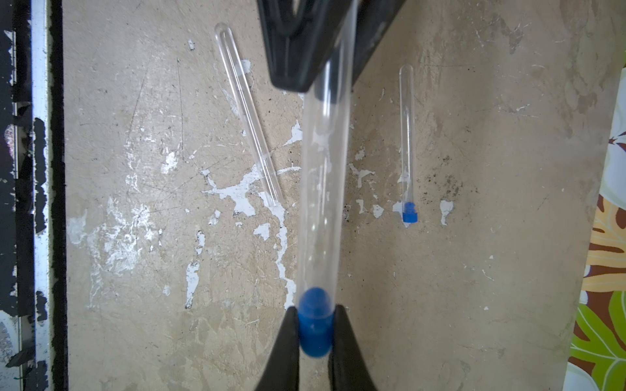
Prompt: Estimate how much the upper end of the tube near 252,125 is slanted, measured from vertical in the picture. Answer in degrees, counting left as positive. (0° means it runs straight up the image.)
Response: 18

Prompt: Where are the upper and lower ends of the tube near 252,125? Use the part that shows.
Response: 219,23 and 277,205

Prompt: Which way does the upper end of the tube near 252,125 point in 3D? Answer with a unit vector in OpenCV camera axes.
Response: x=-0.29, y=-0.94, z=-0.19

